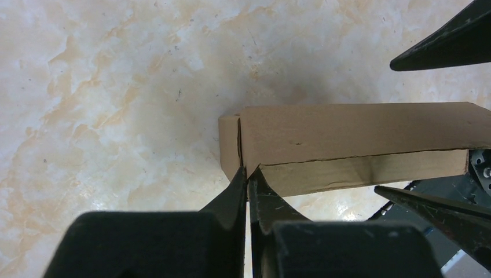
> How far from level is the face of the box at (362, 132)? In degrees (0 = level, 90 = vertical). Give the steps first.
Normal (right, down, forward): (0.07, -0.79, -0.61)
Up: (0.23, 0.09, -0.97)
Result: 57°.
